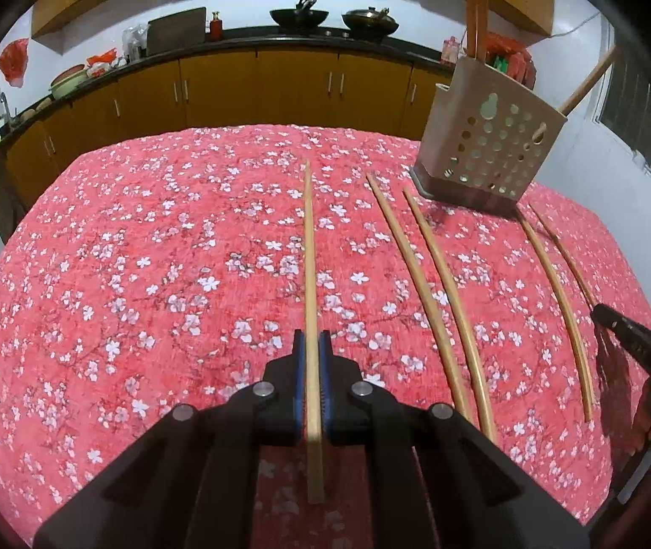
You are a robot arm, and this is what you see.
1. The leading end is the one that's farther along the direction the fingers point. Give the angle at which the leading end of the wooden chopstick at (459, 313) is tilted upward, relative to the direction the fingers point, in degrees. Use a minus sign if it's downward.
37
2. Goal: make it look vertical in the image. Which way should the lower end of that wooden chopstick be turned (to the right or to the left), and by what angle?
turn it 18° left
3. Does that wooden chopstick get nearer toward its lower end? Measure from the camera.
yes
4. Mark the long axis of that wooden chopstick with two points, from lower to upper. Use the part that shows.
(490, 444) and (405, 188)
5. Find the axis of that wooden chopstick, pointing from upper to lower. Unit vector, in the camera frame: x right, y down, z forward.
x=0.07, y=0.79, z=-0.61
